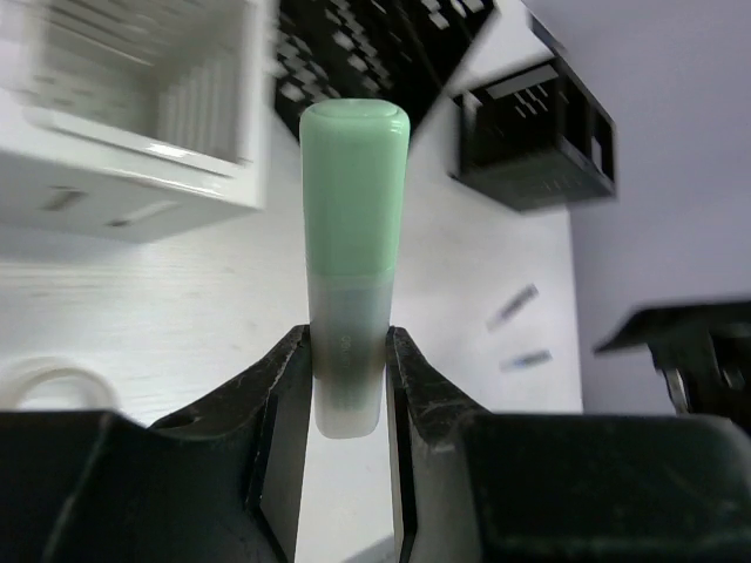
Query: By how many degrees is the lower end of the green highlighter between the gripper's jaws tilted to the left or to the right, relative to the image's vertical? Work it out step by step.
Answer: Ends: lower column 345, row 438; upper column 357, row 99
Result: 2 deg to the left
